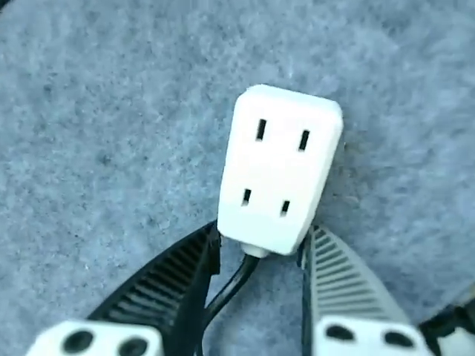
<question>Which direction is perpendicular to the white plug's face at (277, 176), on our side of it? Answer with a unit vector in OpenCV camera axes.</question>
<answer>(-0.27, 0.39, -0.88)</answer>
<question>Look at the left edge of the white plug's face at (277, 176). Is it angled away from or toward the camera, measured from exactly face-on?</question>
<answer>away from the camera</answer>
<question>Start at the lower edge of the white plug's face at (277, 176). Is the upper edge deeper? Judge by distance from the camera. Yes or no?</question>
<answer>no</answer>
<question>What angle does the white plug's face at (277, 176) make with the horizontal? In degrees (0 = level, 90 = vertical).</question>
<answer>3 degrees</answer>
